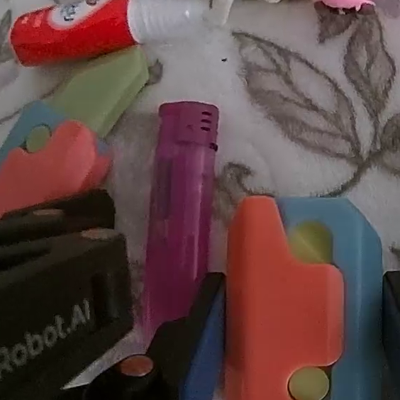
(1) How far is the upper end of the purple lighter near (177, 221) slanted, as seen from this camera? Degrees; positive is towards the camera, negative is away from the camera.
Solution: -4
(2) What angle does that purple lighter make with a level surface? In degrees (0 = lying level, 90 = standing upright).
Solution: 2°.
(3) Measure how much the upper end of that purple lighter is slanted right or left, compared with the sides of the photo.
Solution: Right by 6°.
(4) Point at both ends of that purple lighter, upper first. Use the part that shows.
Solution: (192, 101) and (167, 341)
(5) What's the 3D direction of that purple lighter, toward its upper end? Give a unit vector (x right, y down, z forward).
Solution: [0.11, -0.99, 0.12]
